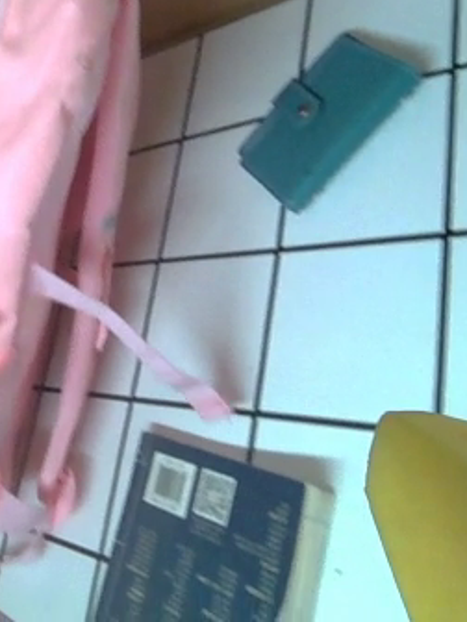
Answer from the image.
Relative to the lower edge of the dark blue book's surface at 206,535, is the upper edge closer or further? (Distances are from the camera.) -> further
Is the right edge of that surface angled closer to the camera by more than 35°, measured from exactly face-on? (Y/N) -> Y
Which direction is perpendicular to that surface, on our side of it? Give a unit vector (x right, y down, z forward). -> (-0.66, -0.29, -0.70)
